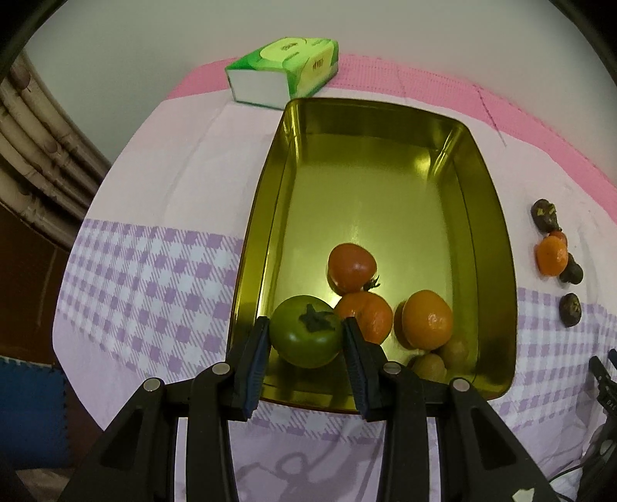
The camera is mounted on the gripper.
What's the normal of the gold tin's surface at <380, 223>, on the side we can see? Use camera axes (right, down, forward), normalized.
[-0.05, -0.37, -0.93]
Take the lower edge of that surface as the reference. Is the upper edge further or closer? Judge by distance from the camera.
further
